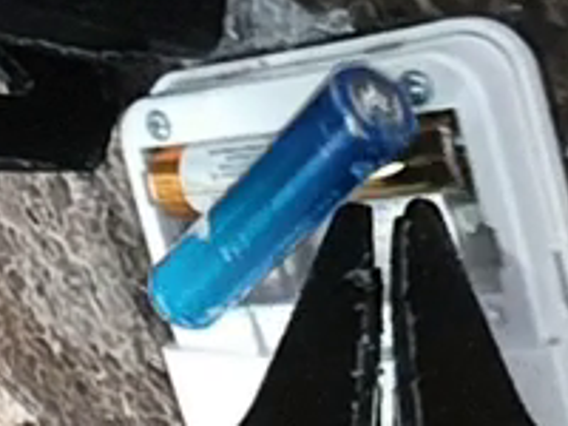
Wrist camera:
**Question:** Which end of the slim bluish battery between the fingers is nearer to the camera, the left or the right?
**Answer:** right

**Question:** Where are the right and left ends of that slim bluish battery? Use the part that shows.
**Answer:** (396, 84) and (162, 315)

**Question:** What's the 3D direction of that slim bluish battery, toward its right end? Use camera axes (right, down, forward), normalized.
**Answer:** [0.62, -0.63, -0.47]

